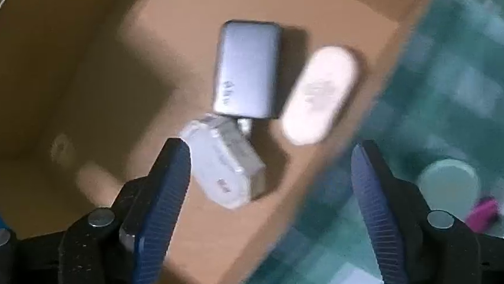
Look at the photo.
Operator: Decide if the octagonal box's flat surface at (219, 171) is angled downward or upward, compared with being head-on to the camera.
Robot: downward
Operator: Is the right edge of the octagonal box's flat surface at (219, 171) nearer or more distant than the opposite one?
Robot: nearer
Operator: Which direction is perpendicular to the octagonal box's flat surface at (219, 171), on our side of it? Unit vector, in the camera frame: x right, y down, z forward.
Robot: [-0.57, 0.41, -0.71]
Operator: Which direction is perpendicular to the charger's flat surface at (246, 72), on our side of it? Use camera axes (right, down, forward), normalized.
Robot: [-0.20, 0.07, -0.98]
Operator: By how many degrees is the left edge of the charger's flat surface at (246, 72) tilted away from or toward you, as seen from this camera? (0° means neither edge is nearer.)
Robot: 12° away from me
